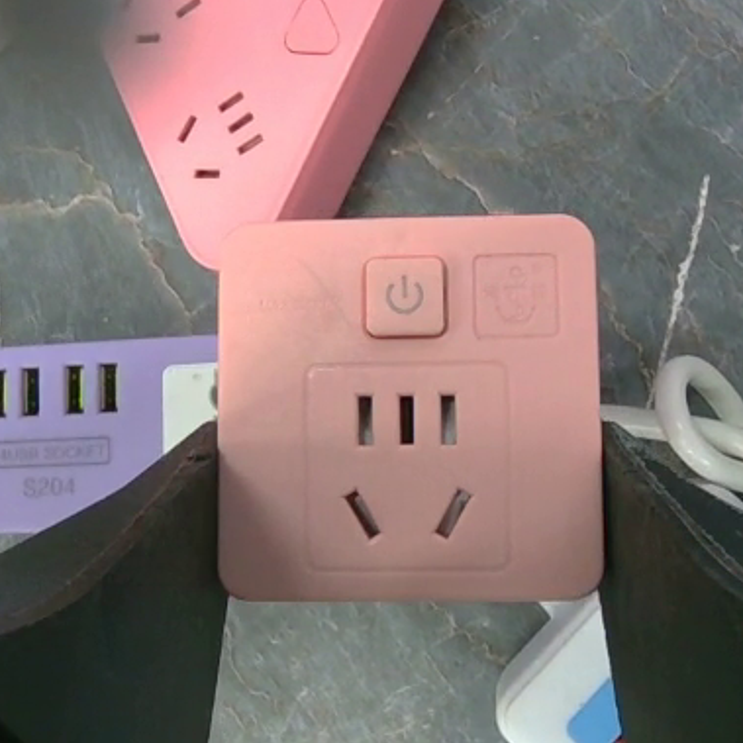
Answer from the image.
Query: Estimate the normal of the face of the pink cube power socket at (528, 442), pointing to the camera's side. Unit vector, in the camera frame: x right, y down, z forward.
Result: (-0.09, -0.05, -0.99)
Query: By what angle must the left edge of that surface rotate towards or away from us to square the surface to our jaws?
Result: Turn it 2° towards us.
